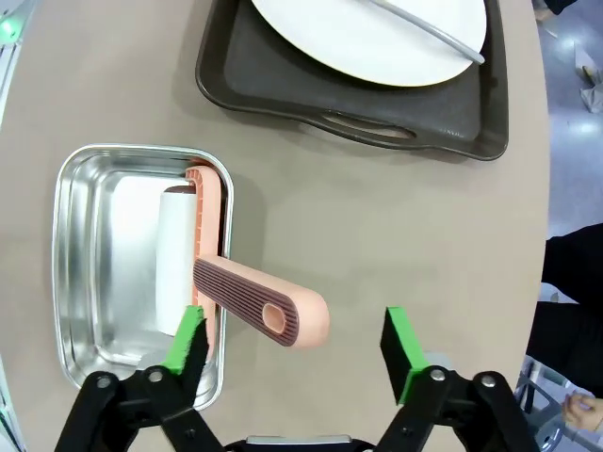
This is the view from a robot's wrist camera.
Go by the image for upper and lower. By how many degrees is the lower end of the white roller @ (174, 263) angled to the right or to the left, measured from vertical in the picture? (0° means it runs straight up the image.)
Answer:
left by 4°
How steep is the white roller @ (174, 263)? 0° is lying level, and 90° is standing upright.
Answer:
1°
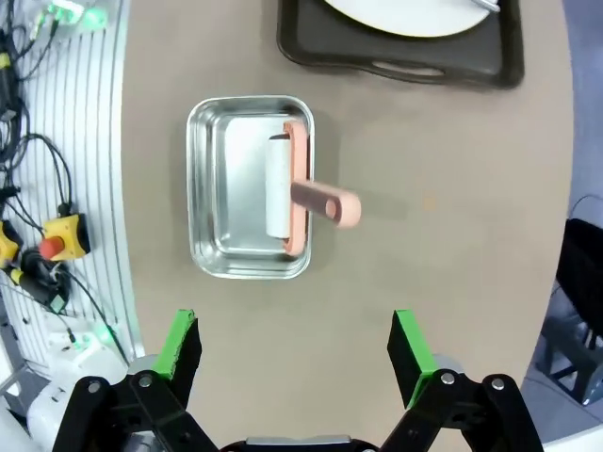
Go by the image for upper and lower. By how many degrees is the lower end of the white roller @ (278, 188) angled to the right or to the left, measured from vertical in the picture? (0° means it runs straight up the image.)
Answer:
right by 1°
